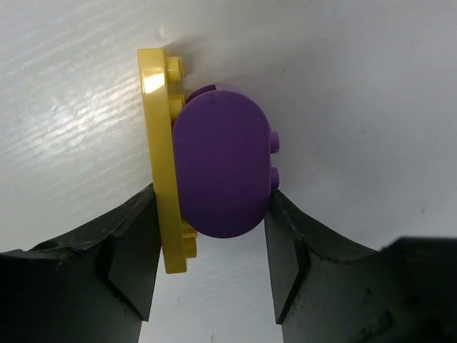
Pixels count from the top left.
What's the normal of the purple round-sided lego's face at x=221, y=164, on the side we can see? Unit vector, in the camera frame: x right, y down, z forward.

[0.00, 0.31, -0.95]

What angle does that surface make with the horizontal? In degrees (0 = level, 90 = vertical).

5 degrees

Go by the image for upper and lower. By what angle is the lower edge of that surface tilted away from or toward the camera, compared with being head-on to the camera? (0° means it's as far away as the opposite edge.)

16 degrees away

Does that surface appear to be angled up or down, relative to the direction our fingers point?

up

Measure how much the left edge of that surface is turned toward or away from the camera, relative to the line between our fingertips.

0 degrees

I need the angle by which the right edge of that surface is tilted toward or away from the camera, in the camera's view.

1 degree toward

